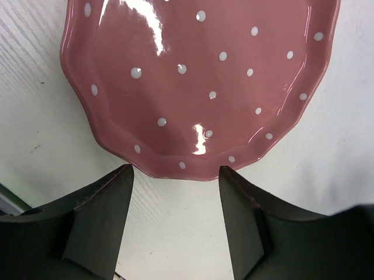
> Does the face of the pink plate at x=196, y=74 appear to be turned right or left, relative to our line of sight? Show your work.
Normal (right, down, forward): [0.37, 0.45, -0.81]
Result: Right
